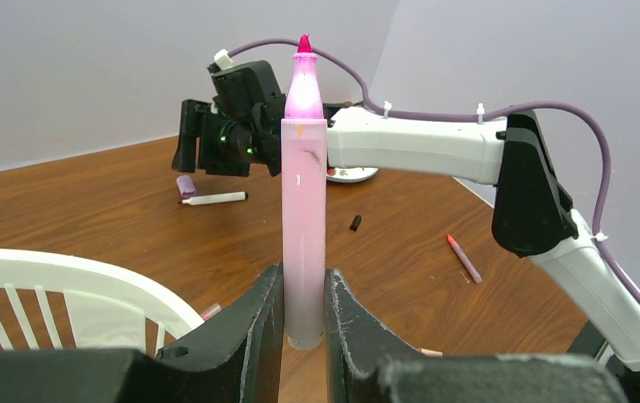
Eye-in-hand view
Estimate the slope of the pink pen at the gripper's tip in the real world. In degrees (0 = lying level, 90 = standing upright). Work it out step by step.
Ends: upper (304, 35); lower (304, 349)
Axis, lower to upper (right, down, forward): [0.01, -0.98, -0.17]
Up: [0.22, -0.73, -0.64]
Result: 57 degrees
